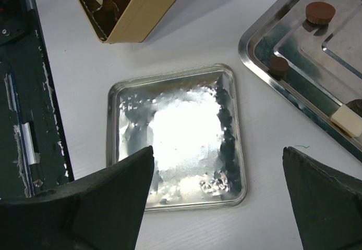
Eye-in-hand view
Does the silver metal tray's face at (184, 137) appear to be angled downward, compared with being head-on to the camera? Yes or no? no
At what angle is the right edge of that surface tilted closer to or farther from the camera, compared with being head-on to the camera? 19° closer
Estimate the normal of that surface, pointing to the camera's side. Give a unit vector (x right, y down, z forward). x=-0.34, y=-0.21, z=-0.92
